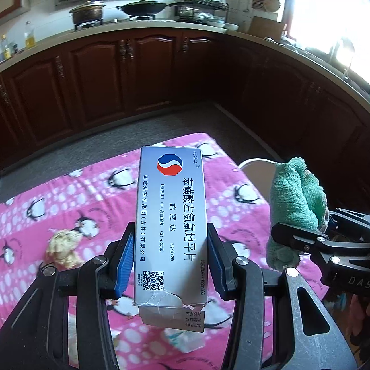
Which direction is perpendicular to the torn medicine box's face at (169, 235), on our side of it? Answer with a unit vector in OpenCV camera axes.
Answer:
x=0.12, y=-0.39, z=-0.91
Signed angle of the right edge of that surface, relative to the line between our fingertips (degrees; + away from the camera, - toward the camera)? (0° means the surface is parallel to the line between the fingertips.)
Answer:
2
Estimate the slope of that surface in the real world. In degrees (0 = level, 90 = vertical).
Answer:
14 degrees
